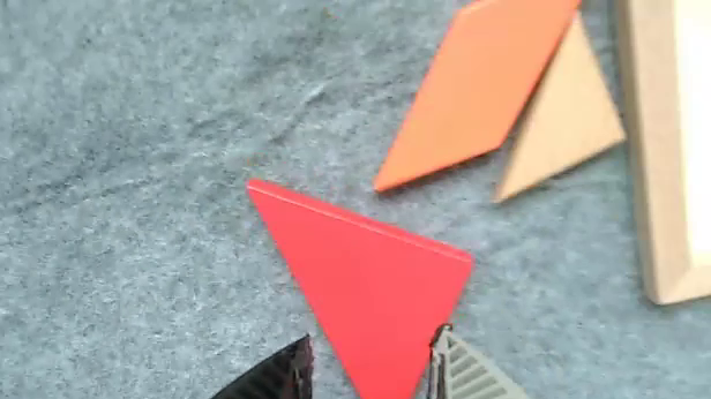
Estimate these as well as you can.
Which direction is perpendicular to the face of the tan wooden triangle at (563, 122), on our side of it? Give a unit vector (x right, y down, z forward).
[-0.07, 0.21, -0.98]
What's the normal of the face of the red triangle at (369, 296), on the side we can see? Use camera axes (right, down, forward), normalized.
[-0.09, 0.24, -0.97]
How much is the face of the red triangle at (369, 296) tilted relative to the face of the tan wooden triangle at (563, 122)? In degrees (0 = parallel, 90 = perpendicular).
2°.
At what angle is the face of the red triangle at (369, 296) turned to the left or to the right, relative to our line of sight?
4° left.
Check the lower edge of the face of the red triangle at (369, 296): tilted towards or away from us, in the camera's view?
Away.
